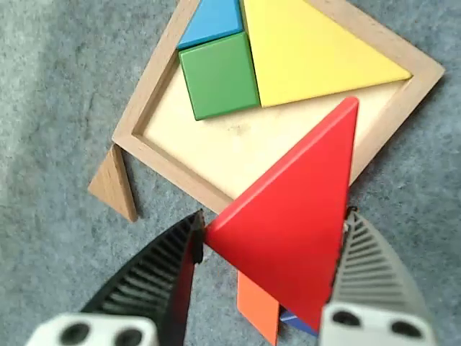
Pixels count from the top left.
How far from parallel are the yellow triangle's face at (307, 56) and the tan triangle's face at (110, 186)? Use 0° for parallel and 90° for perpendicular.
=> 2 deg
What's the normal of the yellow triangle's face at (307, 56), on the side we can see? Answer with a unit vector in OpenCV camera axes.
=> [-0.22, 0.24, -0.95]
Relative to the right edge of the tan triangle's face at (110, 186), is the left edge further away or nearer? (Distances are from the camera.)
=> Further away
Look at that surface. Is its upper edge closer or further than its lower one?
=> Closer
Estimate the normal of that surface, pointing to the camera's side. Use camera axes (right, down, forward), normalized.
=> [-0.18, 0.25, -0.95]
